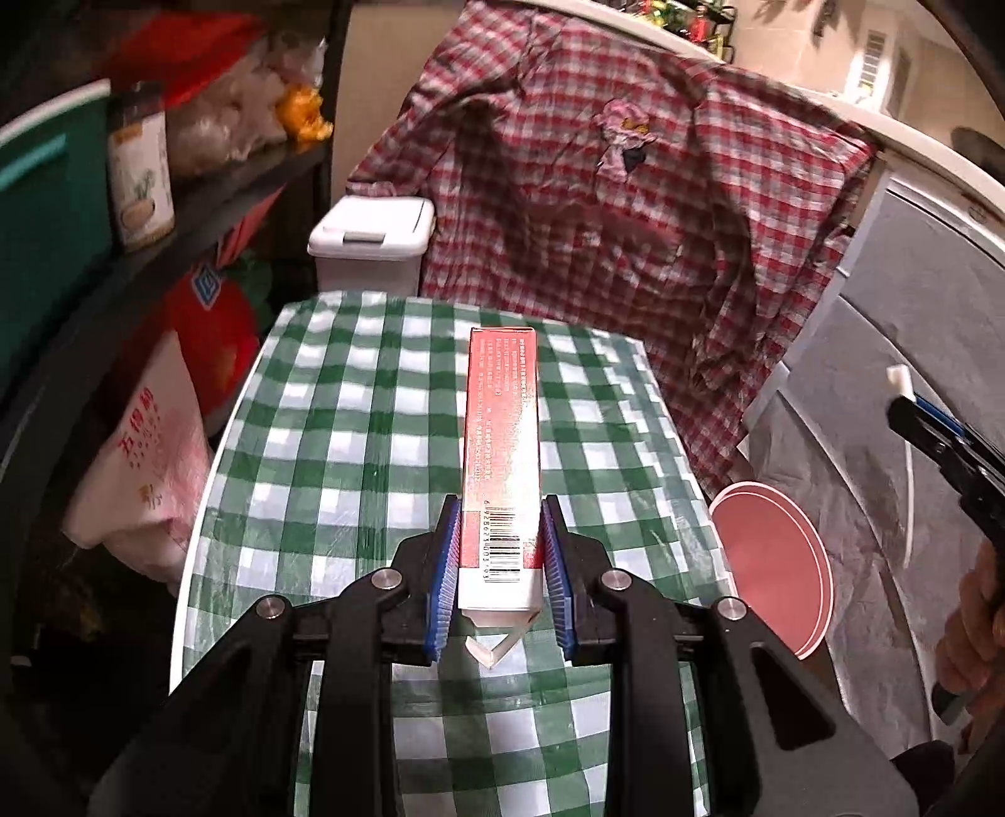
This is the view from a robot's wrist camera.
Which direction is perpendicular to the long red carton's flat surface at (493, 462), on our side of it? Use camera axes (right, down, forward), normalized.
x=0.04, y=-0.46, z=-0.89
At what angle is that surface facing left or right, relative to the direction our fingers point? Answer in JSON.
{"direction": "right", "degrees": 2}
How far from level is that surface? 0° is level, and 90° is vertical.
18°
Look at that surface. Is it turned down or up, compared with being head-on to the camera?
up
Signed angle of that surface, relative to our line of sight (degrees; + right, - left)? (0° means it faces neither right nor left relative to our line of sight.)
1
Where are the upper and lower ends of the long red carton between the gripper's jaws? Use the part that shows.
(504, 327) and (493, 626)
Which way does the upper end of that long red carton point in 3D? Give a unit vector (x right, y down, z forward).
x=0.03, y=-0.89, z=0.45
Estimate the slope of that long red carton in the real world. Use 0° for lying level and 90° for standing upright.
16°
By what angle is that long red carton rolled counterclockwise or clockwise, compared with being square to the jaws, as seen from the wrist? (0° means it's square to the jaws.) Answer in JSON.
{"direction": "clockwise", "degrees": 2}
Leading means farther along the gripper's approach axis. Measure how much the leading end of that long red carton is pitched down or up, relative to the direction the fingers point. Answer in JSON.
{"direction": "up", "degrees": 48}
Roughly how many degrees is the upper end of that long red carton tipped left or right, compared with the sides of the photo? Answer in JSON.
{"direction": "right", "degrees": 2}
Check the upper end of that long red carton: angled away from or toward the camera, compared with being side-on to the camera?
away
